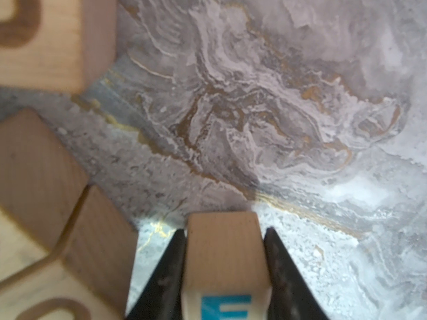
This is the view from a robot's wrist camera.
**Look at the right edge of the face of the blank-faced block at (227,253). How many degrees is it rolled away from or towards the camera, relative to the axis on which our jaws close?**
3 deg away

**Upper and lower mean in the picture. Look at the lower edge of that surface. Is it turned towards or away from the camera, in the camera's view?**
Towards

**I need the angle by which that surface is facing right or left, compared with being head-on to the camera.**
3 deg right

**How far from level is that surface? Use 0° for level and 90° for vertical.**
89 deg

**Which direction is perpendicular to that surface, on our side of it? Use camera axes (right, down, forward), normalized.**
(0.01, -0.83, -0.56)

